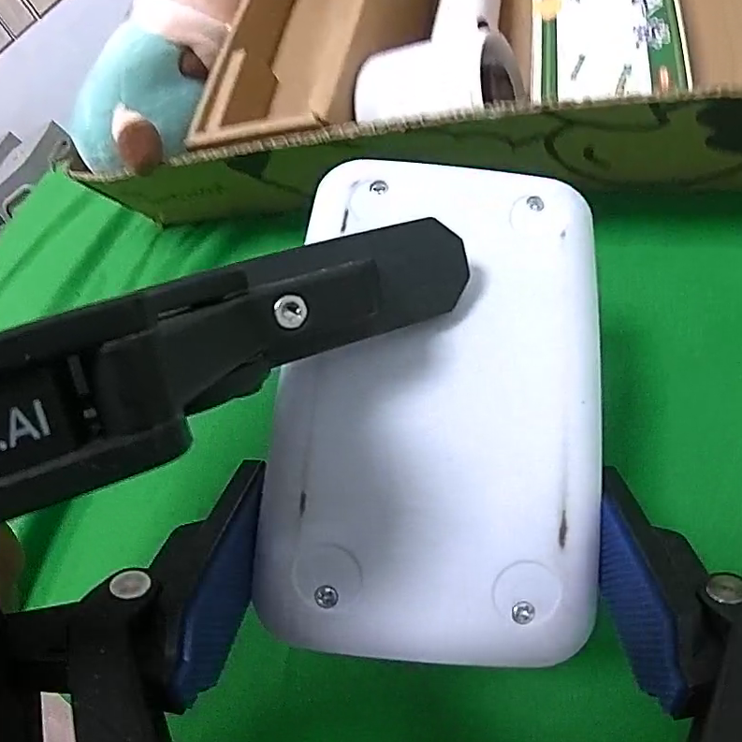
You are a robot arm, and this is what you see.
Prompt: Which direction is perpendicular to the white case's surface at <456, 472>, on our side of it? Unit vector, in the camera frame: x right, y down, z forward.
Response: (-0.12, -0.31, -0.94)

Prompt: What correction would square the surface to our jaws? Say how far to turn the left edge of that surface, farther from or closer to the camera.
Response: Turn it 2 degrees closer to the camera

